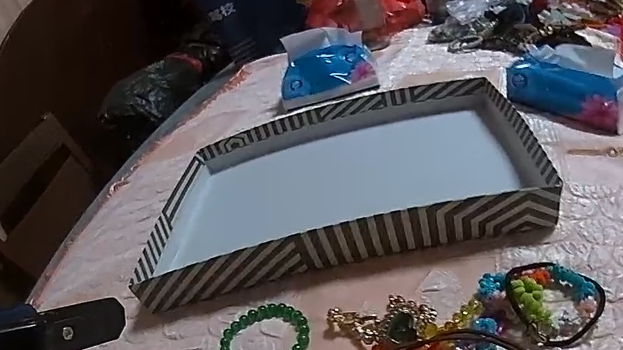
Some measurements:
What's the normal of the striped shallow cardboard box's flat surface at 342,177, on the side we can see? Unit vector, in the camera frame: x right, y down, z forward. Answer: x=-0.32, y=-0.82, z=-0.48
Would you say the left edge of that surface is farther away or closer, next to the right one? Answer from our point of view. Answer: Farther away.
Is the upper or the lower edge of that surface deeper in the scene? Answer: Upper.
